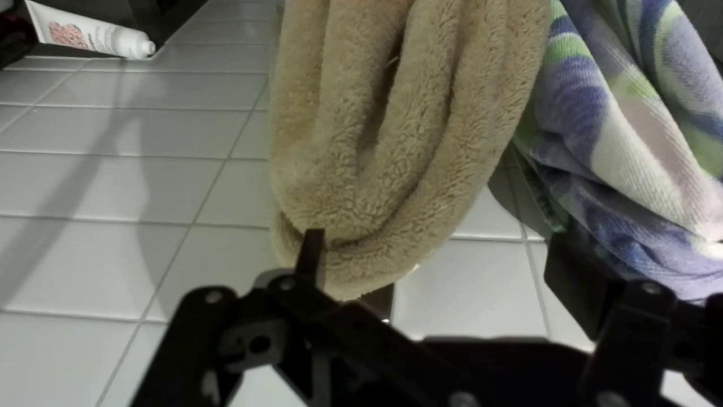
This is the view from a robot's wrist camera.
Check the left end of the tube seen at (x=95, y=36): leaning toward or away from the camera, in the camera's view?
away from the camera
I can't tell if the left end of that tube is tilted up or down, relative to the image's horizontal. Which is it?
up
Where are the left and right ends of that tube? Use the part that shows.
(x=25, y=21) and (x=155, y=48)
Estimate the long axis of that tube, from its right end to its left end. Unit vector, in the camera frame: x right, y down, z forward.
x=-0.97, y=-0.23, z=0.08
